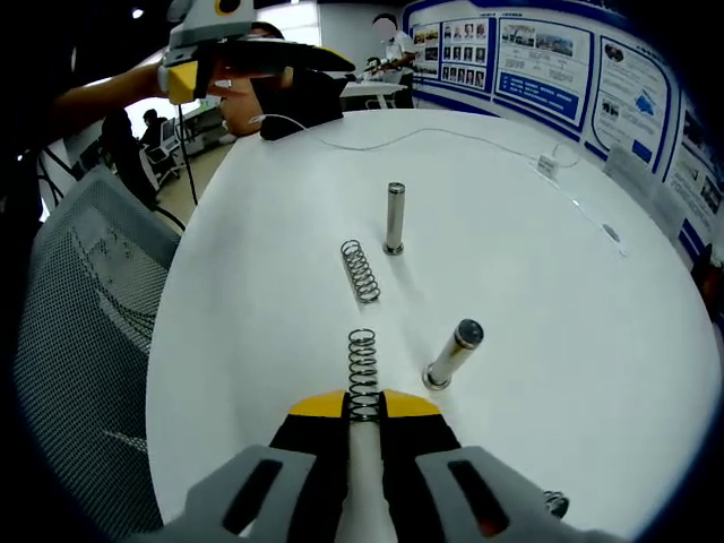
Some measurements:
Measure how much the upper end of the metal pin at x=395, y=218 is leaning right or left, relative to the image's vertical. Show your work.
Ends: upper x=397, y=182; lower x=392, y=255
Result: right by 4°

